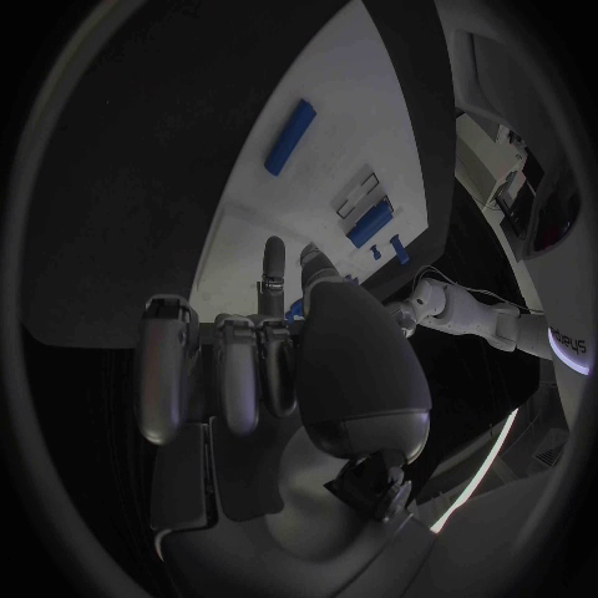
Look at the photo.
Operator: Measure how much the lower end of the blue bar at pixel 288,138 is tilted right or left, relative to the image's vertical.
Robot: Left by 32°
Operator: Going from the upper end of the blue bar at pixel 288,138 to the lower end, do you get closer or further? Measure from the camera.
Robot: Further
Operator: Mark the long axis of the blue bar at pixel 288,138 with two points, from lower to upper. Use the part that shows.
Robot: 269,171 and 310,104
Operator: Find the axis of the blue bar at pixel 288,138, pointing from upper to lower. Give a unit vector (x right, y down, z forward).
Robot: (-0.61, 0.50, 0.62)
